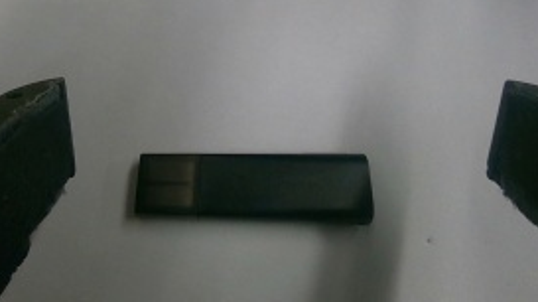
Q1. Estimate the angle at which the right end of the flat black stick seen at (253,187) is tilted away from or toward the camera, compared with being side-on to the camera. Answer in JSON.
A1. {"direction": "away", "degrees": 4}

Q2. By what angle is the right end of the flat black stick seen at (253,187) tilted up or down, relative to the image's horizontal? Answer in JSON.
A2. {"direction": "down", "degrees": 2}

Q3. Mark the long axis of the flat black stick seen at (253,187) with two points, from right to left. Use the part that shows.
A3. (372,191) and (136,183)

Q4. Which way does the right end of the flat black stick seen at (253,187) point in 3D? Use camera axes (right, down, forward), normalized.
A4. [1.00, 0.03, 0.09]

